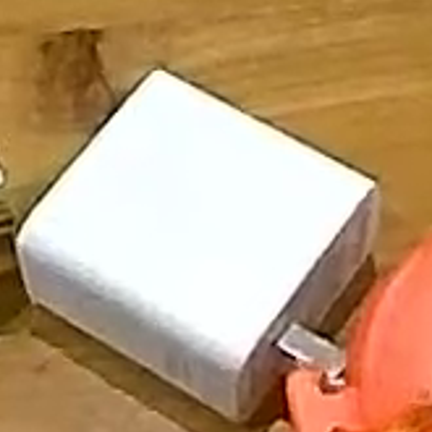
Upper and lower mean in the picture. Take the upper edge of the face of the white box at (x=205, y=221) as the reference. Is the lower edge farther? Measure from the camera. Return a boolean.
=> False
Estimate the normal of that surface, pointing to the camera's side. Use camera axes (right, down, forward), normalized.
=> x=-0.03, y=-0.51, z=-0.86
